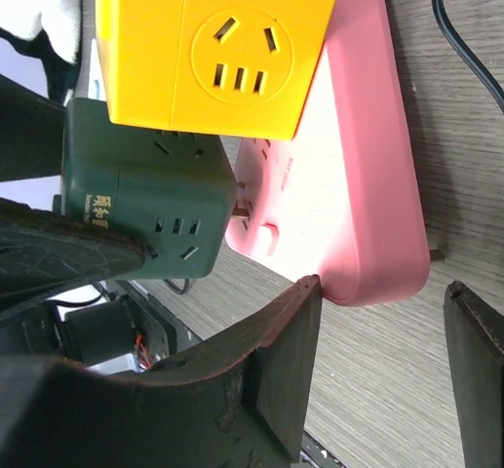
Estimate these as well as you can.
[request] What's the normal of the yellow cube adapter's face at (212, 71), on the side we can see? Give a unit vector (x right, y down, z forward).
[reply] x=0.22, y=0.68, z=-0.70
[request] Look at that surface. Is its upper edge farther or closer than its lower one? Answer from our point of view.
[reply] closer
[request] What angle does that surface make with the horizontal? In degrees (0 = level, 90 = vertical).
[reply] 75 deg
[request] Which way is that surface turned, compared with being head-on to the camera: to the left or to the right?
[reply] right
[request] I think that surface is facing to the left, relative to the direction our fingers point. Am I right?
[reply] no
